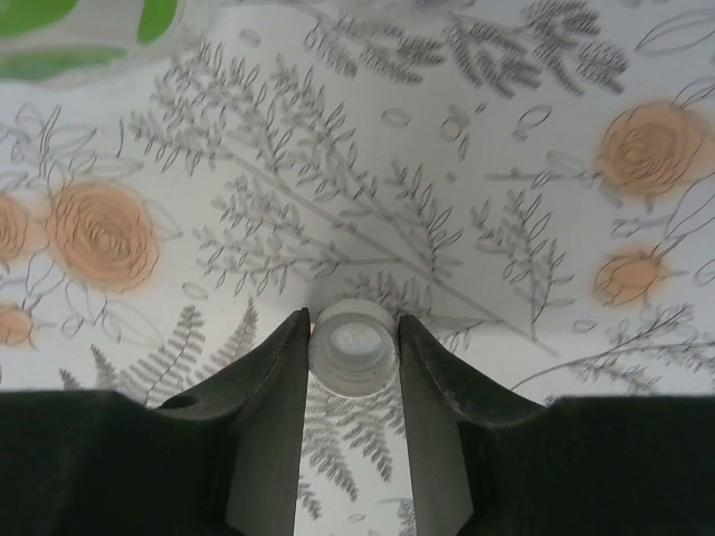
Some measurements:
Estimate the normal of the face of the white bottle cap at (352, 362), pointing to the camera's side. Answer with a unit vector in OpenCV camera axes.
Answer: x=0.05, y=0.06, z=-1.00
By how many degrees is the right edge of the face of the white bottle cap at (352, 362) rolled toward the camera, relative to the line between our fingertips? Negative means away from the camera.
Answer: -3
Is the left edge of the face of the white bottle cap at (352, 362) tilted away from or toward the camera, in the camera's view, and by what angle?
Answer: 2° toward the camera
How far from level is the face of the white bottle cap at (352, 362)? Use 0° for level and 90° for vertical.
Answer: 19°
